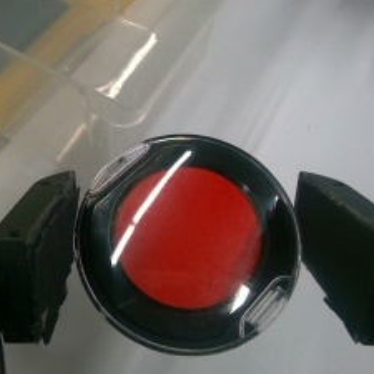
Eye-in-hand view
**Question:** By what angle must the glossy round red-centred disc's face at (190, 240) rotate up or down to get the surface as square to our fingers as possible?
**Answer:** Turn it 38° down.

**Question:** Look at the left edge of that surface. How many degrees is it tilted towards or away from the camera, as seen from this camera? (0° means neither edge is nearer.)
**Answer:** 6° towards.

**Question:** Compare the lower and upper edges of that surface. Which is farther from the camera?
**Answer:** Upper.

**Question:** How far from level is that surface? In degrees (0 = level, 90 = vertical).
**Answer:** 8°.

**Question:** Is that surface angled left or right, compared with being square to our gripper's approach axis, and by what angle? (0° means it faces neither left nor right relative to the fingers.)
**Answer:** 1° right.

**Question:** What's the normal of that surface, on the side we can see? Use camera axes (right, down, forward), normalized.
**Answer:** x=0.10, y=-0.32, z=-0.94

